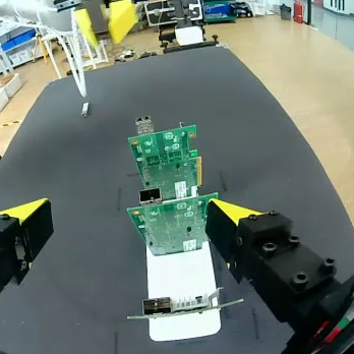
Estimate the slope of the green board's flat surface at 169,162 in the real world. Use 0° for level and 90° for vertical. 88 degrees
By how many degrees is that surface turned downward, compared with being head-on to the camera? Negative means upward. 47
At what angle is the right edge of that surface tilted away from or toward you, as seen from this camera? away from me by 12 degrees
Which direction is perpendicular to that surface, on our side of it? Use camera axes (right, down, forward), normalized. (0.16, 0.77, -0.62)
